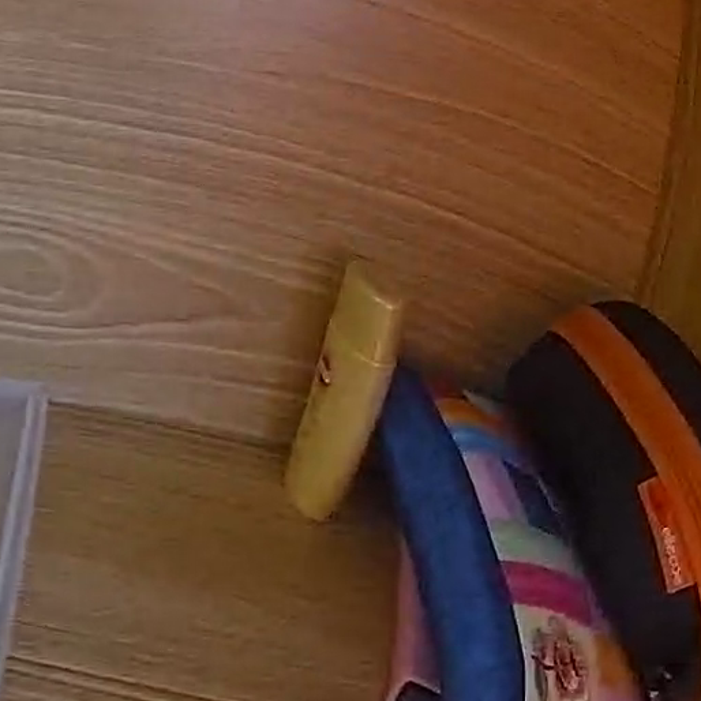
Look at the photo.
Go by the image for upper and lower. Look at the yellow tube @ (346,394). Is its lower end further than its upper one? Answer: Yes
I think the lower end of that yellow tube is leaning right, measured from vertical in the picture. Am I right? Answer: No
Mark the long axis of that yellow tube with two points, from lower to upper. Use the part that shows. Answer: (304,518) and (380,269)
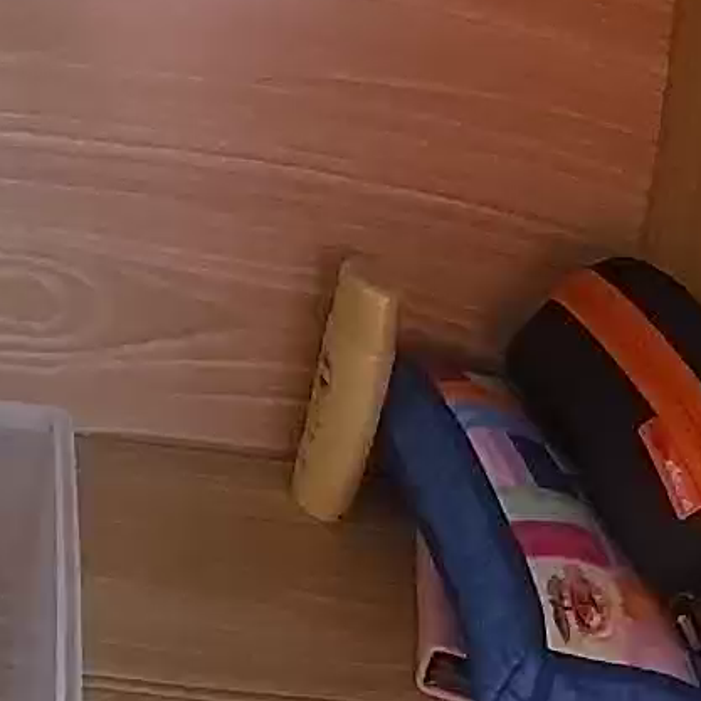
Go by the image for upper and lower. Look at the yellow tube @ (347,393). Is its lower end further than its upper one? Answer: Yes
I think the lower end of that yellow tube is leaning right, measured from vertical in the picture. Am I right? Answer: No
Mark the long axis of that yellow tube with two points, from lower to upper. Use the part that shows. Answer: (314,520) and (373,265)
